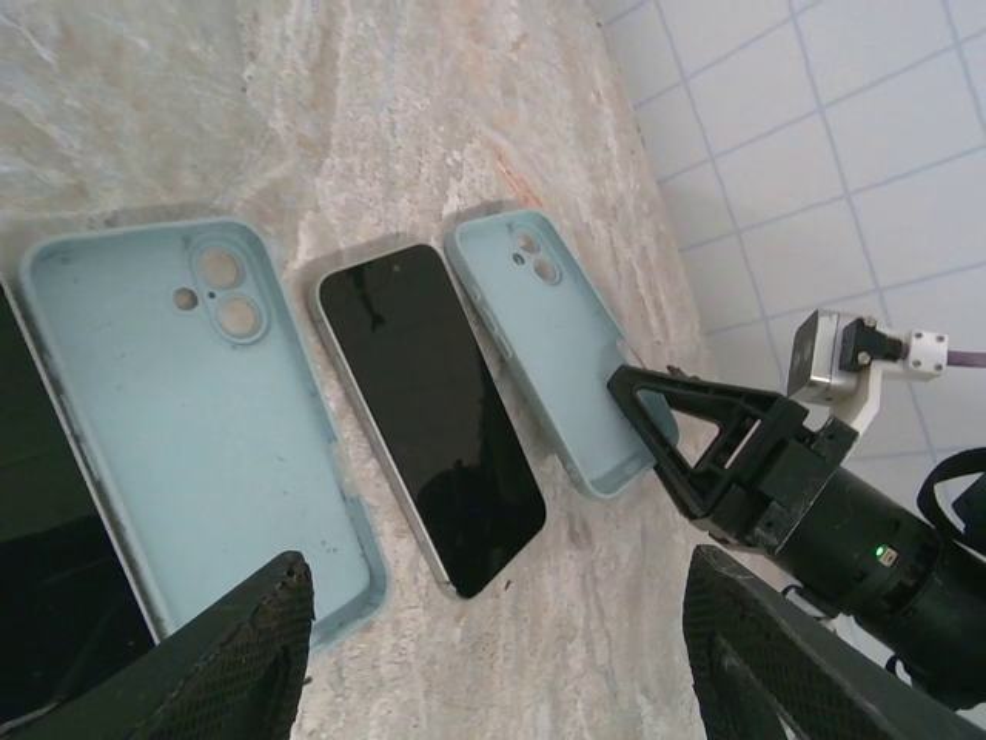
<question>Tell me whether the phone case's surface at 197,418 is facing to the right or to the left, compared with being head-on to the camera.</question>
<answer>Right.</answer>
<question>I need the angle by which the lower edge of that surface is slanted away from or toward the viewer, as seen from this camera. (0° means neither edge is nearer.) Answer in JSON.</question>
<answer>{"direction": "toward", "degrees": 9}</answer>
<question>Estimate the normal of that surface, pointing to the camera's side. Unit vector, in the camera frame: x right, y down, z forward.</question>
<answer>x=0.71, y=-0.22, z=-0.67</answer>
